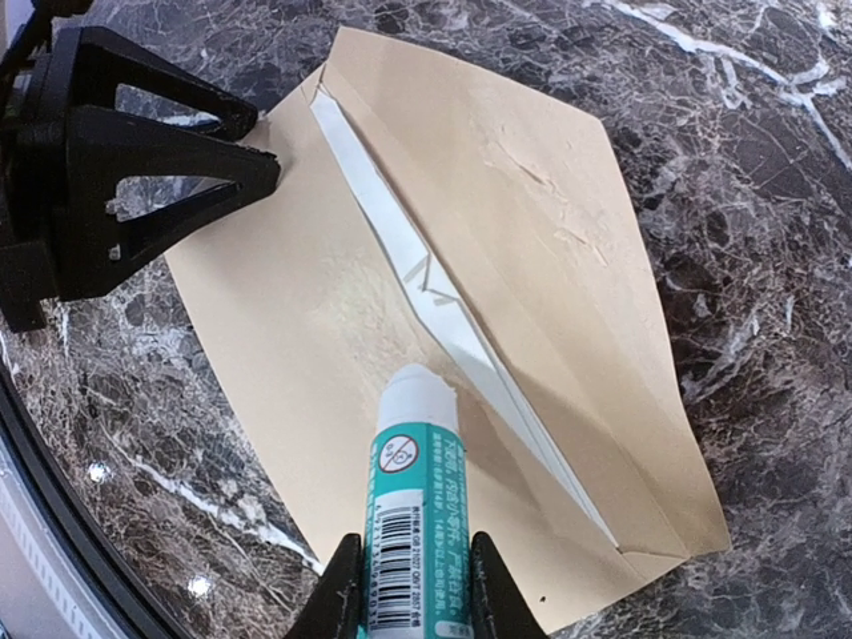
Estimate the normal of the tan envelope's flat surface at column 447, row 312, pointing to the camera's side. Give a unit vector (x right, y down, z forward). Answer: x=-0.32, y=-0.06, z=-0.95
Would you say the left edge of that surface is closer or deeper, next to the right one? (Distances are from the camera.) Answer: deeper
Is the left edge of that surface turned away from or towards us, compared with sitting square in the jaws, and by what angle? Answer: 20 degrees away from us
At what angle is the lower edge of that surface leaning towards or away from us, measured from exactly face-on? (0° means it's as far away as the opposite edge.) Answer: 5 degrees towards us
